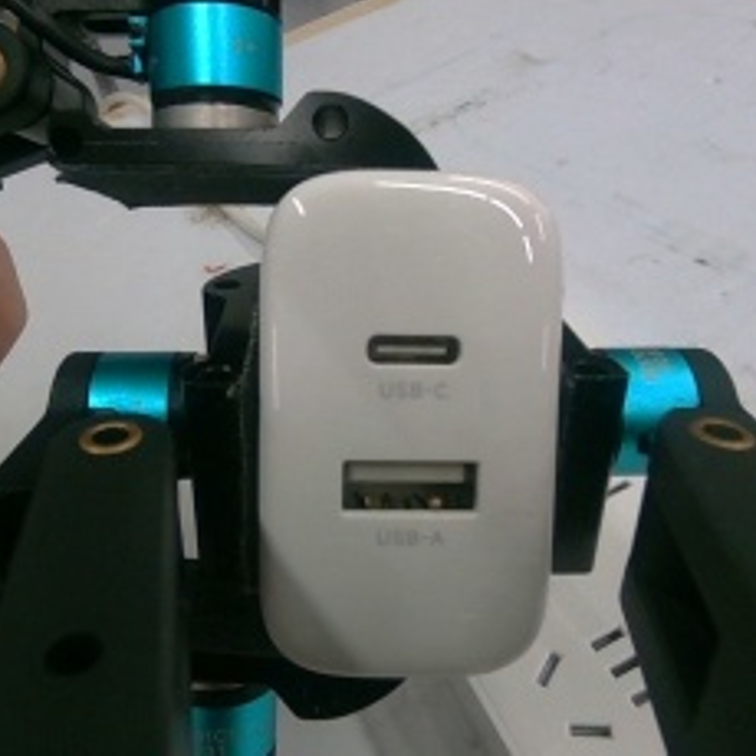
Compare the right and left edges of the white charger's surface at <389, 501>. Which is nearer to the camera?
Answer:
Left
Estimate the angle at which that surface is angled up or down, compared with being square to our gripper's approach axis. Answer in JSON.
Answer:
{"direction": "up", "degrees": 8}
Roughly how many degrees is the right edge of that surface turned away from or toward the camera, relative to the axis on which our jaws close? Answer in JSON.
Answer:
{"direction": "away", "degrees": 4}
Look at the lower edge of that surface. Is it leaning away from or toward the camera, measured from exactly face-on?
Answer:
Away
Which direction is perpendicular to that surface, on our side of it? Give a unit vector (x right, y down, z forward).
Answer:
[0.16, 0.20, -0.97]
